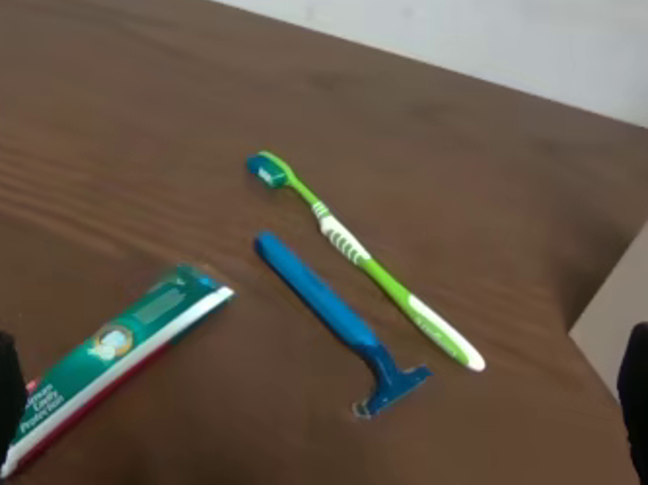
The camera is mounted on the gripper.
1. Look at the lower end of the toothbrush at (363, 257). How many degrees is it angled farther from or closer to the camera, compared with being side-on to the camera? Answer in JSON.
{"direction": "closer", "degrees": 26}
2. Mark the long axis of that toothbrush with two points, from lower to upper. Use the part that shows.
(478, 374) and (258, 150)
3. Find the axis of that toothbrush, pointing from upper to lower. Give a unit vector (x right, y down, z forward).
x=0.61, y=0.64, z=-0.47
